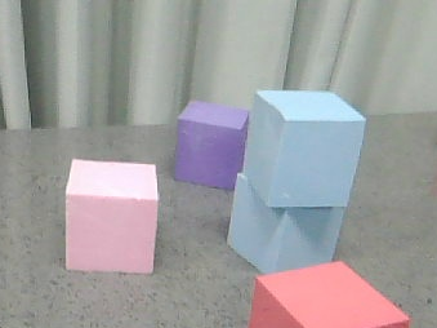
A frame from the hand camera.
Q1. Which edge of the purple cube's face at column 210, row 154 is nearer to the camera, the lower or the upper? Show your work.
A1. Normal (right, down, forward): [-0.20, 0.35, -0.91]
Result: Upper

